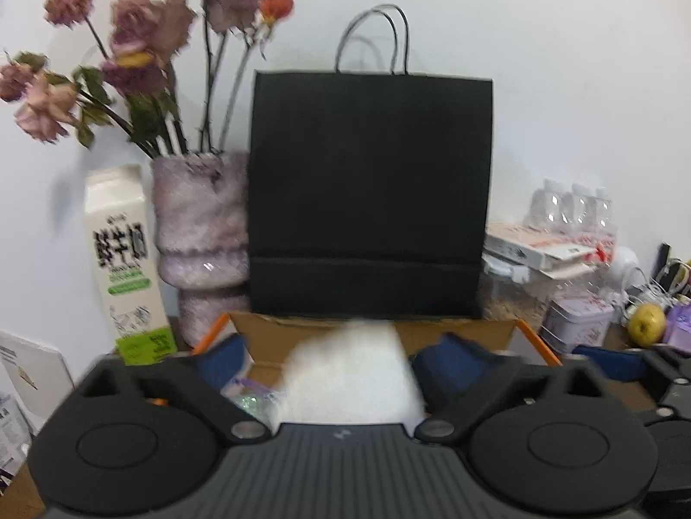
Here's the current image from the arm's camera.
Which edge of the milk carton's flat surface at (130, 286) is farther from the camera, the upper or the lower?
the lower edge
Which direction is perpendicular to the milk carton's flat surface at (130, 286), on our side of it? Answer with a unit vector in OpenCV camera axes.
[0.60, 0.25, -0.76]
